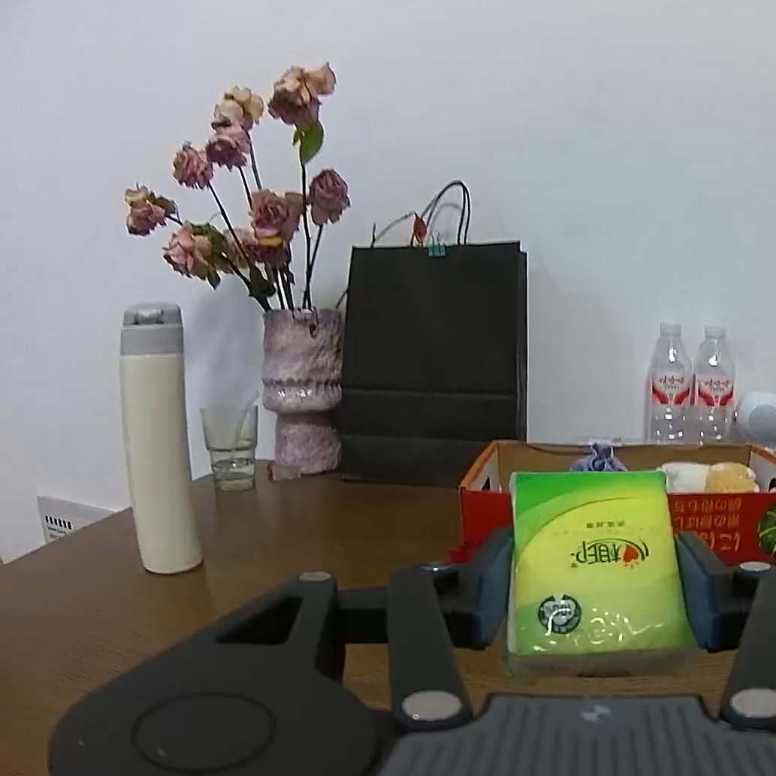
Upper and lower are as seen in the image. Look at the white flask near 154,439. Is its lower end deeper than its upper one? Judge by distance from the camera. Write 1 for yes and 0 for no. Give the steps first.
Ends: lower 172,573; upper 153,304
Axis, upper to lower (right, down, forward): (-0.01, 1.00, 0.09)
Result: 1
